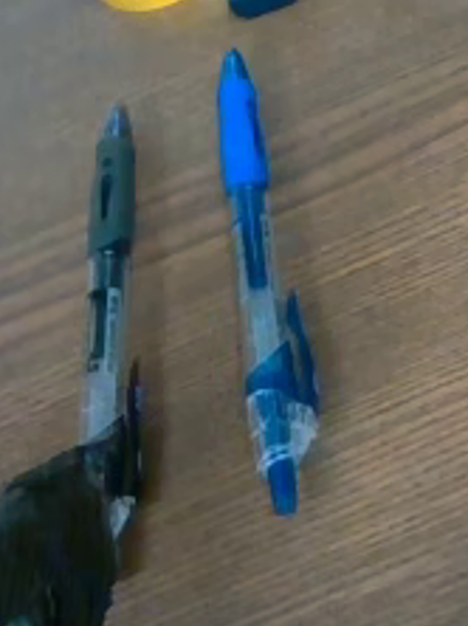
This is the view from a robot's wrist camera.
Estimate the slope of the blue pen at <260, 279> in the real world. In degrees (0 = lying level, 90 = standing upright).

1°

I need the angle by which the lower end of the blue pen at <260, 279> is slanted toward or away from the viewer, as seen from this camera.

toward the viewer by 35°

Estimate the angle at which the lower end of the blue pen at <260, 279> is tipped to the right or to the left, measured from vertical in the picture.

to the right by 10°

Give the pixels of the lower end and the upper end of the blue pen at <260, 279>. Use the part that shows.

<300, 511> and <223, 52>

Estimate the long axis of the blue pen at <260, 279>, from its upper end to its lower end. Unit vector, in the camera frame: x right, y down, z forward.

(0.14, 0.85, -0.51)

